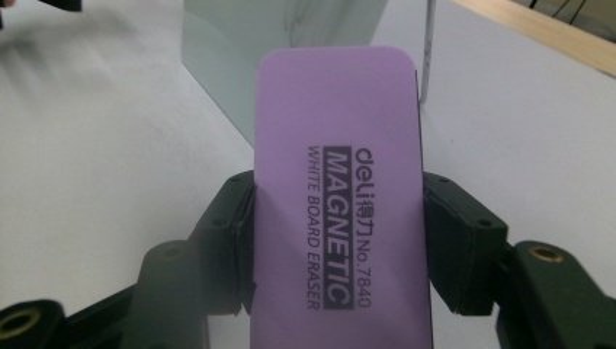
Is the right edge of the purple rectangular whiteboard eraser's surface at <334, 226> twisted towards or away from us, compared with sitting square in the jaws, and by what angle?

towards us by 6°

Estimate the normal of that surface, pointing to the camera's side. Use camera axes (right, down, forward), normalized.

x=-0.10, y=-0.07, z=-0.99

